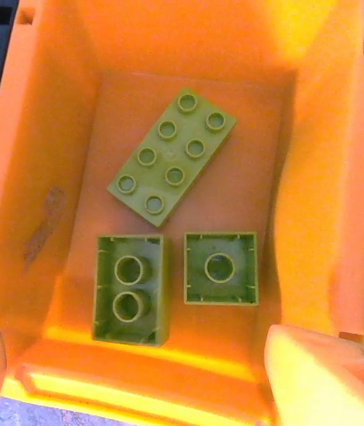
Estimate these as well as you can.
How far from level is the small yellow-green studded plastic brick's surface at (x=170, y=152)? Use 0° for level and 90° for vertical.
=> 2 deg
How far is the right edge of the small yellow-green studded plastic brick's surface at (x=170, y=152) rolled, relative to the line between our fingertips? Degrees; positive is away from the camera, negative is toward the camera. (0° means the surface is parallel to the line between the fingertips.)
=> -5
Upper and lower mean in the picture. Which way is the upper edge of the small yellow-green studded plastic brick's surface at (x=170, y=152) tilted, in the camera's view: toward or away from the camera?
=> away
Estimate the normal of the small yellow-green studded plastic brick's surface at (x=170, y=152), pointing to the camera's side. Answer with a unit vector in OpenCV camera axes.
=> [0.05, -0.13, -0.99]
